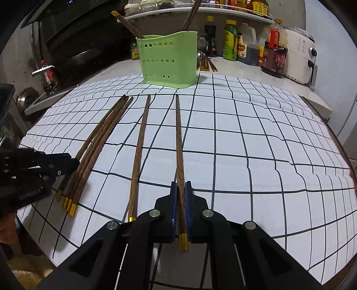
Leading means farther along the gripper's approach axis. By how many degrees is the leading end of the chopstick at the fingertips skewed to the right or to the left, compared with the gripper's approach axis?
Left by 2°
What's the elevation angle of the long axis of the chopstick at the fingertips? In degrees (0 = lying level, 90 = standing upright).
0°
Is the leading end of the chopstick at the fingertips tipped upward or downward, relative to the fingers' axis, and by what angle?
Up by 34°
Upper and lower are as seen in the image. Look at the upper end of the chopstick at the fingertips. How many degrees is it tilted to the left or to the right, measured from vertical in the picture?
Left by 2°
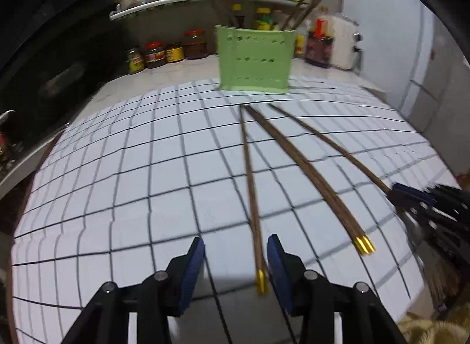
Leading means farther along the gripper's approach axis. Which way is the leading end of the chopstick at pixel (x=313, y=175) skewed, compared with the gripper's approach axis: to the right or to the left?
Left
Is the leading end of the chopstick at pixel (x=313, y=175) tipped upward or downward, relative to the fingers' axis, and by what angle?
Up by 38°
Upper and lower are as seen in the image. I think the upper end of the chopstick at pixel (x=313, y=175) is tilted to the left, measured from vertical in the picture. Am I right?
Yes
